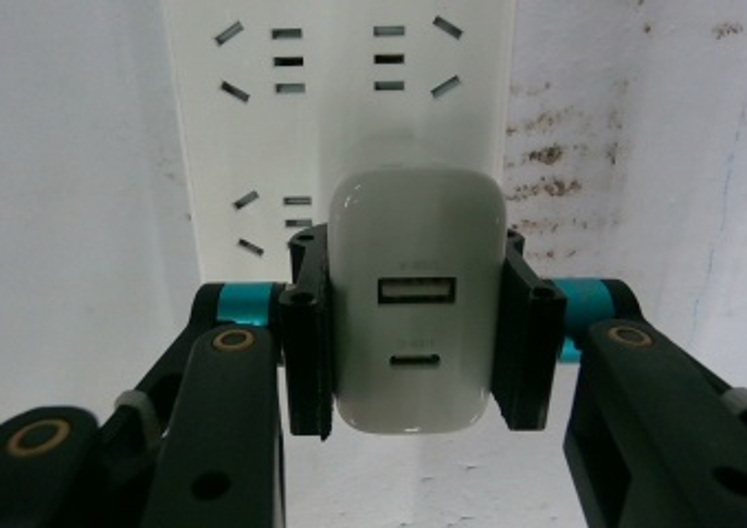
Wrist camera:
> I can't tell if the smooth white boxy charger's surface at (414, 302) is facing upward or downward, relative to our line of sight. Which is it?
Down.
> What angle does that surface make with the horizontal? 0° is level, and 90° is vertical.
5 degrees.
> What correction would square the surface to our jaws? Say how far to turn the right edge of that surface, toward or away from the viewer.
0 degrees.
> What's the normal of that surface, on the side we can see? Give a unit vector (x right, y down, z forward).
(0.04, 0.28, -0.96)
